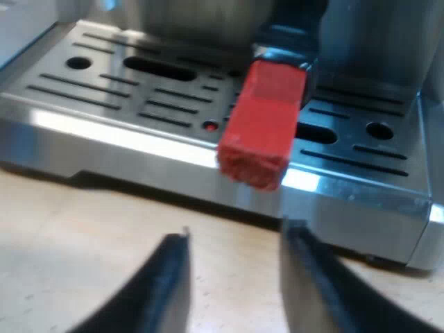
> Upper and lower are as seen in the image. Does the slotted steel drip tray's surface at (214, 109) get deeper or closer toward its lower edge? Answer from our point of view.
Closer
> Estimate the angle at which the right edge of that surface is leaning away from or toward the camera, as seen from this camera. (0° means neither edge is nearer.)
6° away
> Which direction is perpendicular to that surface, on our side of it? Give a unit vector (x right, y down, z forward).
[0.08, -0.71, -0.70]
